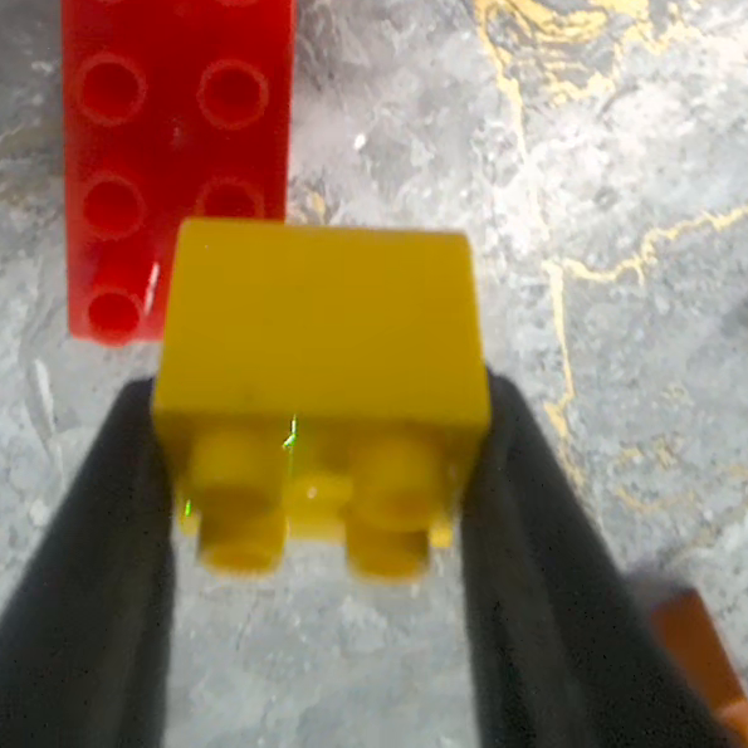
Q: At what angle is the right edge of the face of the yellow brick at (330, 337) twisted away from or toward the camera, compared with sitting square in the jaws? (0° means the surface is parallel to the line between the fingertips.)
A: 2 degrees away from the camera
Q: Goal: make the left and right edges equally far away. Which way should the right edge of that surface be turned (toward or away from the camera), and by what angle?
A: Turn it 2 degrees toward the camera
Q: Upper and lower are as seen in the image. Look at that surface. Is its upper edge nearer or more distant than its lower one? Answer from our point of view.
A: More distant
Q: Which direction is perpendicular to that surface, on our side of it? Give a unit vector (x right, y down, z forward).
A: (0.07, -0.43, -0.90)
